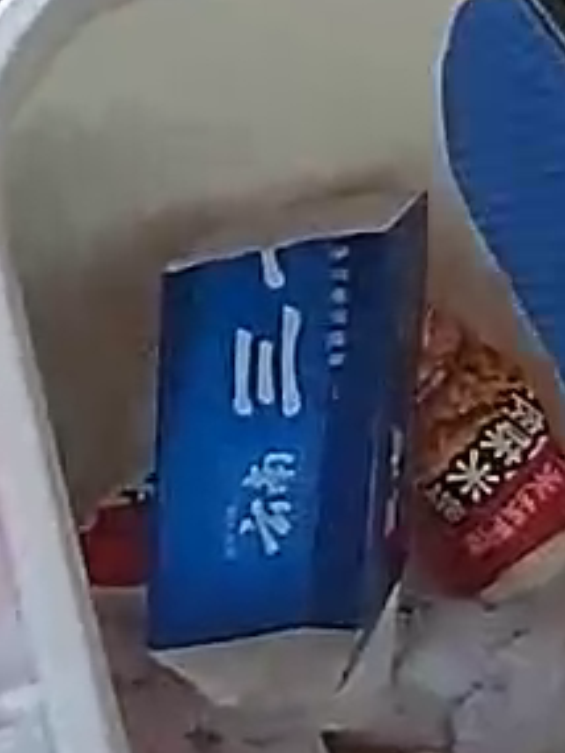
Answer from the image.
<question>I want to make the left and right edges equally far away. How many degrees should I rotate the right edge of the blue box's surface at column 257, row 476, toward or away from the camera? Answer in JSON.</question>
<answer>{"turn": "toward", "degrees": 12}</answer>
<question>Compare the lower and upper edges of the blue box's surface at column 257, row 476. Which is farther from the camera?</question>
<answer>Lower.</answer>
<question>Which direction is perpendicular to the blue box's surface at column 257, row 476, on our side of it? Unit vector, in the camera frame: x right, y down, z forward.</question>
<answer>[0.21, 0.28, -0.94]</answer>
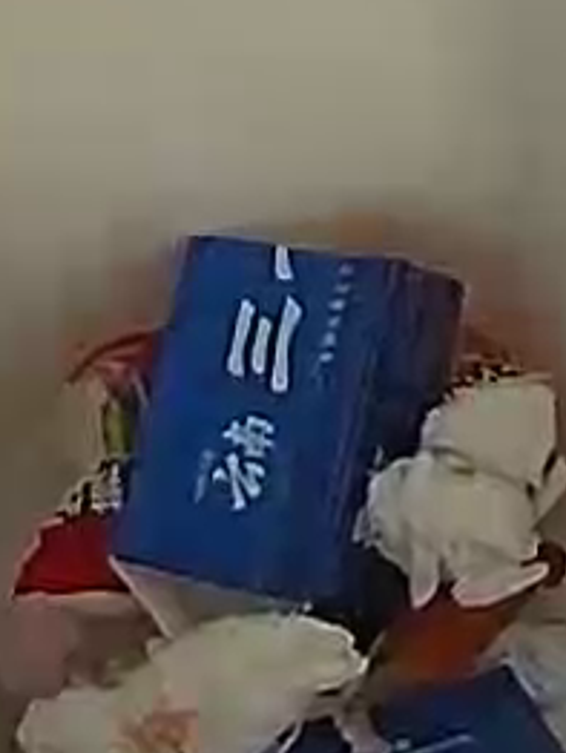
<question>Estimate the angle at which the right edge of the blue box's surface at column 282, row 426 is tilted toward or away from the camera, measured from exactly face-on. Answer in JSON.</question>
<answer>{"direction": "toward", "degrees": 6}</answer>
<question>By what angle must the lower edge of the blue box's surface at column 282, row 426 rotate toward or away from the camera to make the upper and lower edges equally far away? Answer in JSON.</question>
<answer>{"turn": "away", "degrees": 6}</answer>
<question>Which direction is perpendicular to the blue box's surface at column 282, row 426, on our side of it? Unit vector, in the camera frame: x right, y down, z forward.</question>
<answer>[-0.10, -0.14, -0.99]</answer>
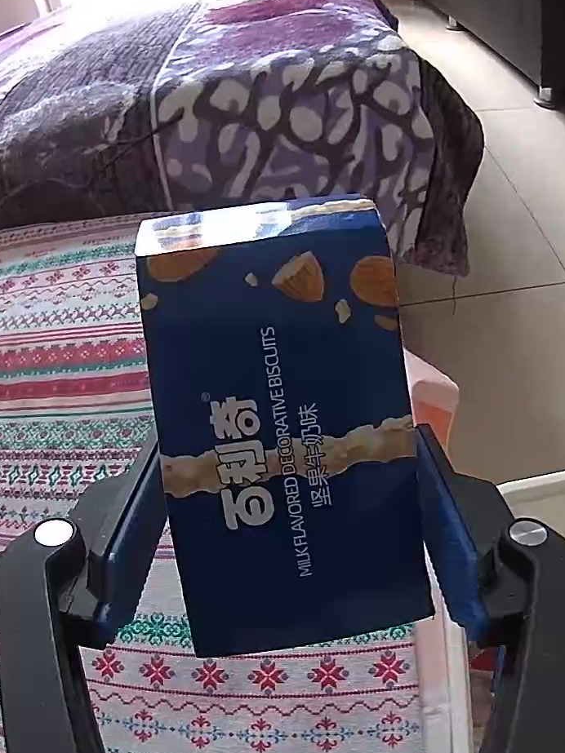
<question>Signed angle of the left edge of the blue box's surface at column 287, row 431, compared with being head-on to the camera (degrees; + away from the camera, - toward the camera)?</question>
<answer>-3</answer>
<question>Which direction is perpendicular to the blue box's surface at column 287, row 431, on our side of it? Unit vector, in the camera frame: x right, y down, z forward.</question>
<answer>[0.05, -0.01, -1.00]</answer>
